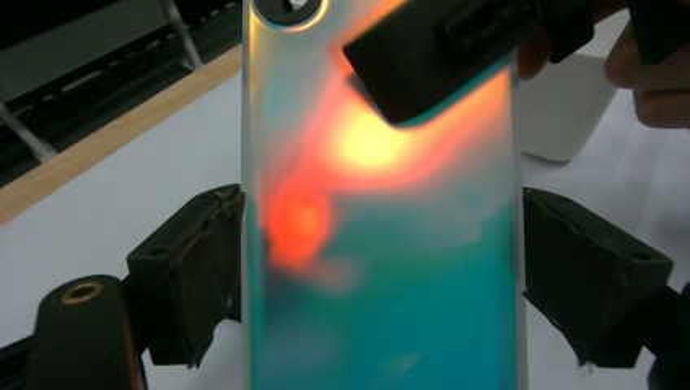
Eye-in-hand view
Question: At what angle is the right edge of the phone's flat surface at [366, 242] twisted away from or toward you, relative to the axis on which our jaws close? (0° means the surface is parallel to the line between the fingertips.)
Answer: toward by 3°

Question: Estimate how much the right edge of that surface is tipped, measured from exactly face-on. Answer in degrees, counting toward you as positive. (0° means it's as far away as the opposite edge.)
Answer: 0

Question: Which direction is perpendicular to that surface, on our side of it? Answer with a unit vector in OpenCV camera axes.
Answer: x=-0.06, y=-0.04, z=-1.00

